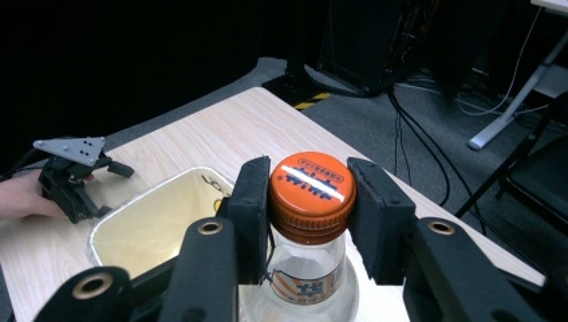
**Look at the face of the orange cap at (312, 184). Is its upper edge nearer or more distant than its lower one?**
More distant.

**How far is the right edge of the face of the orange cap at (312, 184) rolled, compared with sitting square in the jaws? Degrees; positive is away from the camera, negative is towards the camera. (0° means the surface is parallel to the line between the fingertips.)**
1

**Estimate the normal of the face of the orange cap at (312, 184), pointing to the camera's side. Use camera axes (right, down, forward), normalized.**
[0.02, -0.74, -0.67]

